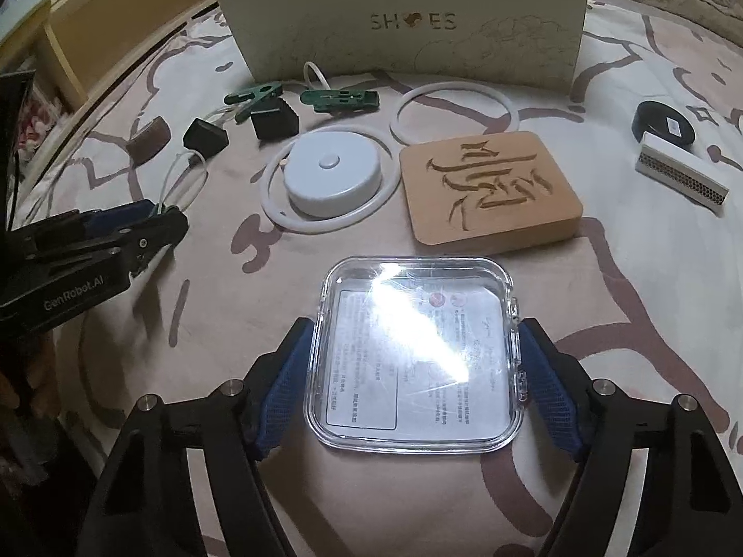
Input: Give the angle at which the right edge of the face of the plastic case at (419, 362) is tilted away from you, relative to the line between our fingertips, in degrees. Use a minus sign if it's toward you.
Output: -3
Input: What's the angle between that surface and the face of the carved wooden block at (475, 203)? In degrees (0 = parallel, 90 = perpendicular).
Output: 3°
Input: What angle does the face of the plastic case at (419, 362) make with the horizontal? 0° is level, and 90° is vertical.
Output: 2°
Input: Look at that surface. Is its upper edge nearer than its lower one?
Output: Nope
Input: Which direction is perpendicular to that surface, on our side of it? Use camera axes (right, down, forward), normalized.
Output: [-0.17, -0.44, -0.88]
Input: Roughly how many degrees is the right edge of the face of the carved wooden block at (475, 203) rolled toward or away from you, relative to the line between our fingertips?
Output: Toward by 5°
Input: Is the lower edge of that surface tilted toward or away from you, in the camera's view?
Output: Toward
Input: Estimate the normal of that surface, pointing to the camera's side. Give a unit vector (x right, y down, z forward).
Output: [-0.21, -0.47, -0.86]
